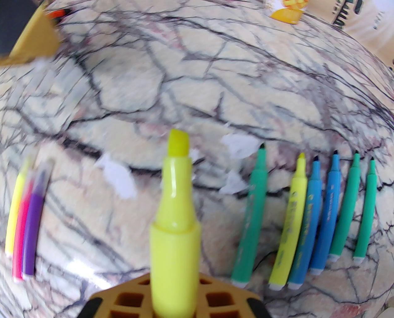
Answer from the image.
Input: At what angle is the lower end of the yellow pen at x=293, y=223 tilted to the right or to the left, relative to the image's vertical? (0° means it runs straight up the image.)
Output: 12 deg to the left.
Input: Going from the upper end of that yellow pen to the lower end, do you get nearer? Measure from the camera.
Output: Yes.
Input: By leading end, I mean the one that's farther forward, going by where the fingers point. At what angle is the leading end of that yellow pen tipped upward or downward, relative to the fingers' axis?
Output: 45 deg upward.
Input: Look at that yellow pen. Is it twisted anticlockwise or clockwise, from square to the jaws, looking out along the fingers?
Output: Clockwise.
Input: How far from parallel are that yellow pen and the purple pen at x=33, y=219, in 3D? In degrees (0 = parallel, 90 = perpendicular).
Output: 8 deg.
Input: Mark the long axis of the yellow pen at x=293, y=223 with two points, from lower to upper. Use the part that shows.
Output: x=273, y=290 and x=302, y=152
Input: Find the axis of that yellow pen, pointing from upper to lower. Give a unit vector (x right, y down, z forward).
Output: (-0.26, 0.91, -0.33)
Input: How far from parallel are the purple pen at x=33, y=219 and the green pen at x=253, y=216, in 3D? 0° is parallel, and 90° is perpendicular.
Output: 4 deg.
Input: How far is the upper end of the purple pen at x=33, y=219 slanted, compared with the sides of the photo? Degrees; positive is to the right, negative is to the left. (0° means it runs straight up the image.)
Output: 9
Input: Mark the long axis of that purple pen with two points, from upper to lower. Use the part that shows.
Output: x=47, y=158 and x=27, y=280
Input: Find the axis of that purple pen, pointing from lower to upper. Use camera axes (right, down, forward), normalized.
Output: (0.12, -0.93, 0.35)
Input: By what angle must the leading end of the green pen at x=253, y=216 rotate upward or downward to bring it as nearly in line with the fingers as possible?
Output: Turn it 45 deg downward.
